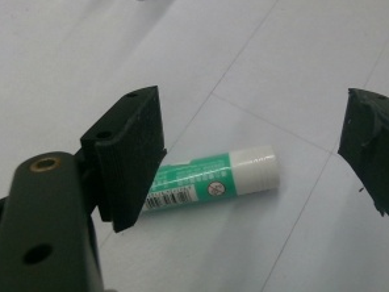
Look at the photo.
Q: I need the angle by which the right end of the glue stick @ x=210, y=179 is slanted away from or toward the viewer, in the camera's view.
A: 6 degrees toward
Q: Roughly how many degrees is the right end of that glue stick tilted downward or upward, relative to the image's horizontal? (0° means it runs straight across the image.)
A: 12 degrees up
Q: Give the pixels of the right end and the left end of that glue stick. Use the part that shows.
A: x=276, y=164 and x=141, y=194
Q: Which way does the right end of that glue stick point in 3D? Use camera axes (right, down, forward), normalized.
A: x=0.97, y=-0.21, z=-0.12
